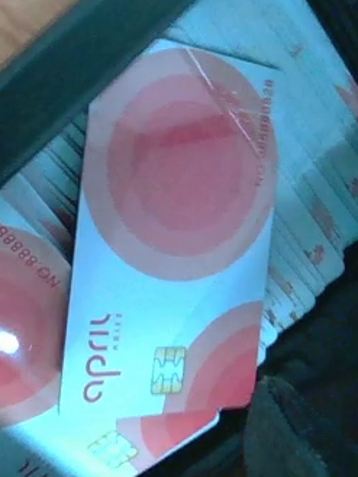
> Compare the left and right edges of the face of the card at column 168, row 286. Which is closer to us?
Left
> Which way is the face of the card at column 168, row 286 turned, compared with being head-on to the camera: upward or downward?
Down
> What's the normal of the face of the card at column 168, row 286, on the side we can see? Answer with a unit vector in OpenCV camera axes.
[0.47, 0.16, -0.87]
